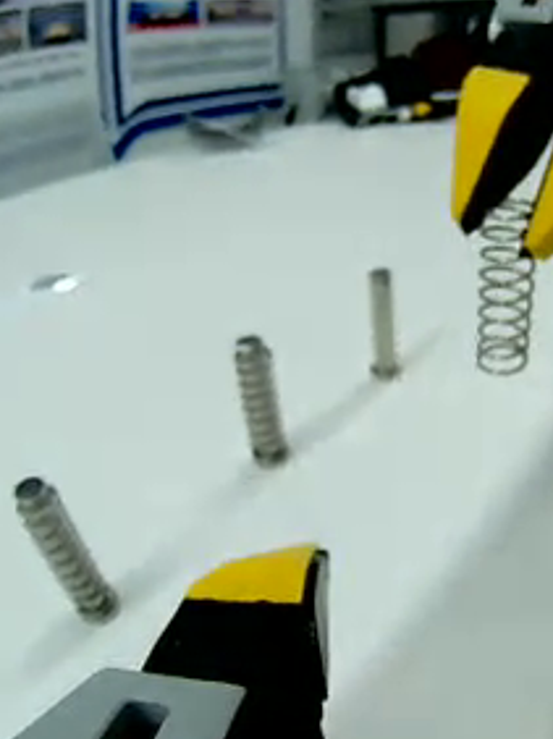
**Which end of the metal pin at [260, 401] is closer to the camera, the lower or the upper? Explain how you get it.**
Ends: upper [249, 336]; lower [272, 465]
Axis, lower to upper (right, down, forward): (-0.12, -0.85, -0.51)
Result: the upper end

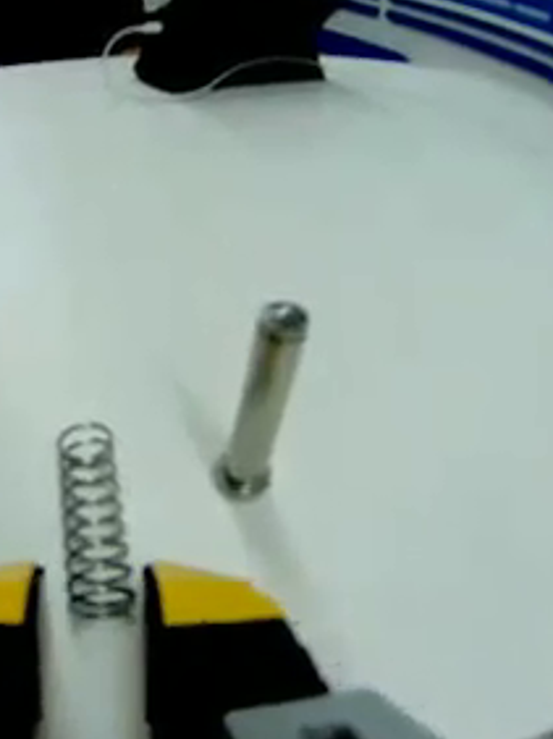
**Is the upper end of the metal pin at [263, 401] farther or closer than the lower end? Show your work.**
Ends: upper [287, 302]; lower [235, 498]
Axis, lower to upper (right, down, forward): (0.19, -0.73, -0.65)
Result: closer

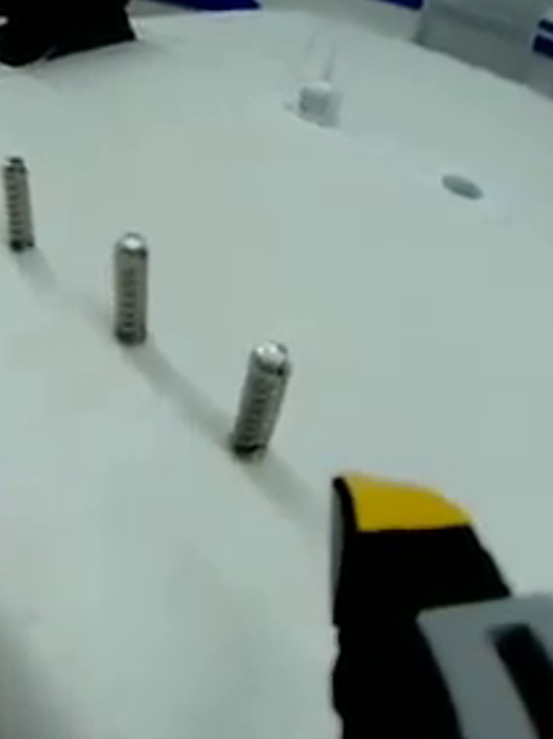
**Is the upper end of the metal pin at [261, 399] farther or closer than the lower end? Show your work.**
Ends: upper [276, 343]; lower [245, 456]
Axis, lower to upper (right, down, forward): (0.18, -0.69, -0.70)
Result: closer

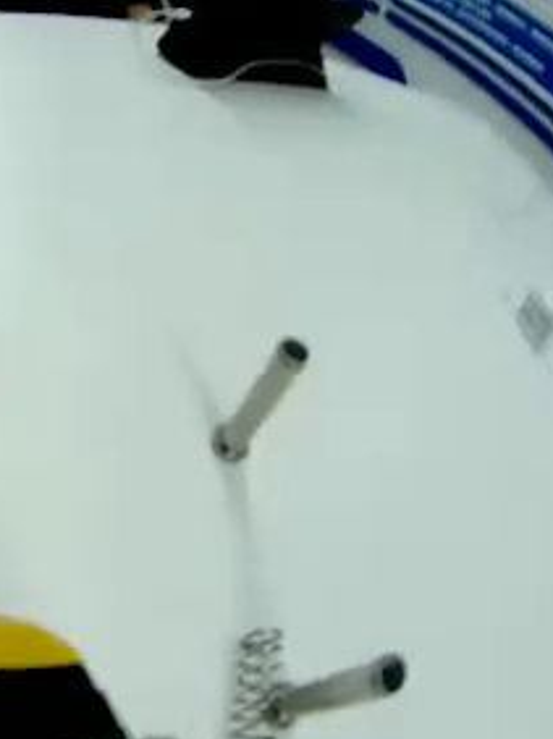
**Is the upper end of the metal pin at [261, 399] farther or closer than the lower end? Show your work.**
Ends: upper [300, 342]; lower [219, 455]
Axis, lower to upper (right, down, forward): (0.44, -0.61, -0.66)
Result: closer

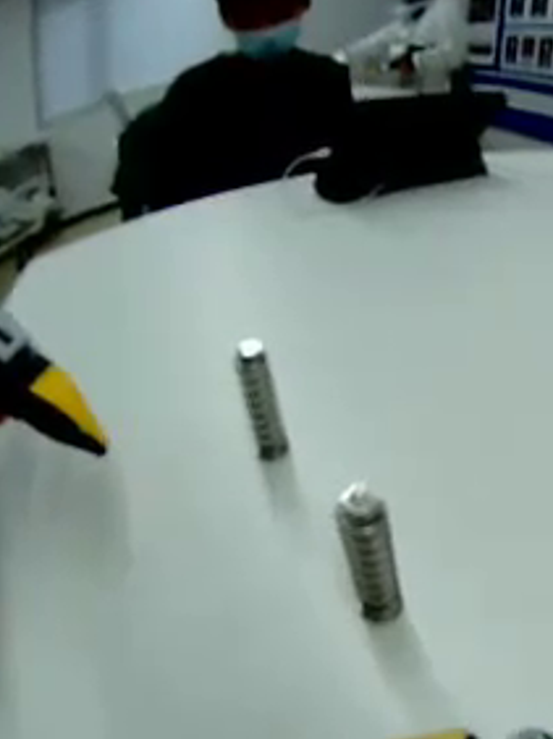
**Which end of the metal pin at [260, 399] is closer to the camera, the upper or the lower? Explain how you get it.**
Ends: upper [246, 339]; lower [276, 458]
Axis, lower to upper (right, down, forward): (-0.20, -0.83, -0.53)
Result: the upper end

